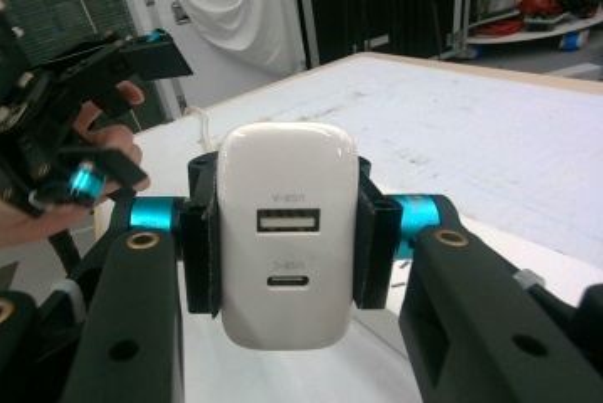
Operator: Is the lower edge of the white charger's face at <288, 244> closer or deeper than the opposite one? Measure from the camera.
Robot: deeper
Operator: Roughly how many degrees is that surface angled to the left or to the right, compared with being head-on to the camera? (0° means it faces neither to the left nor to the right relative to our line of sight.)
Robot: 4 deg right
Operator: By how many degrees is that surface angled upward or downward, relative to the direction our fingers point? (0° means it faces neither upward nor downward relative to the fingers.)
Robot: 10 deg up
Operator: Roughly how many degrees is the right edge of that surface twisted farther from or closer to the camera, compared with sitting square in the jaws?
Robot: 3 deg closer
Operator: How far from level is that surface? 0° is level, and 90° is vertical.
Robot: 66 deg
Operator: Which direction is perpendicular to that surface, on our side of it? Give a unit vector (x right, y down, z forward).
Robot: [0.10, 0.14, -0.98]
